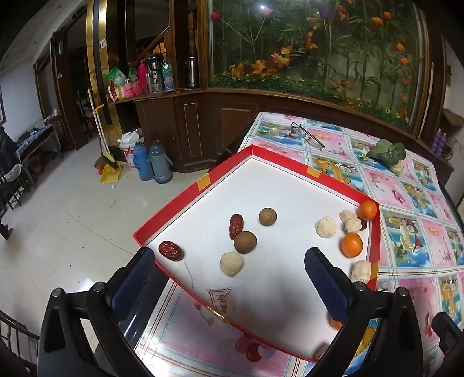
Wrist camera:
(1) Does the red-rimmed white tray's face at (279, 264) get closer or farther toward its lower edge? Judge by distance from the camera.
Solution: closer
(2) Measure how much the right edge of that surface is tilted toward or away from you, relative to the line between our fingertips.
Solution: away from me by 1°
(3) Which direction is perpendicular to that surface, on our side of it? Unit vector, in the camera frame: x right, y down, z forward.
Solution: x=0.04, y=-0.75, z=-0.66
